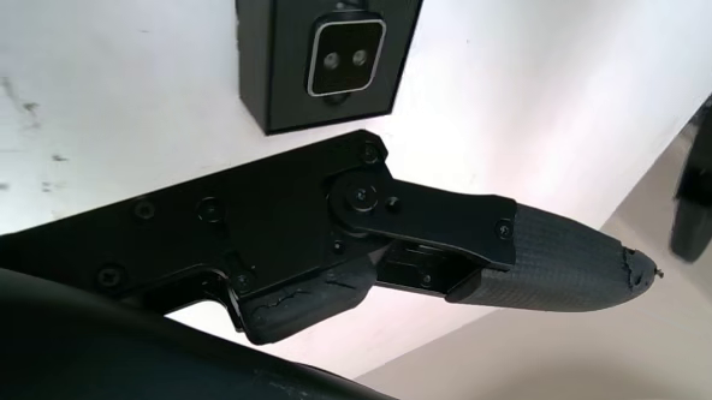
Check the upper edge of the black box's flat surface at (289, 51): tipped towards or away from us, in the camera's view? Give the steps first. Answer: Normal (right, down, forward): [0.46, 0.66, -0.59]
Result: towards
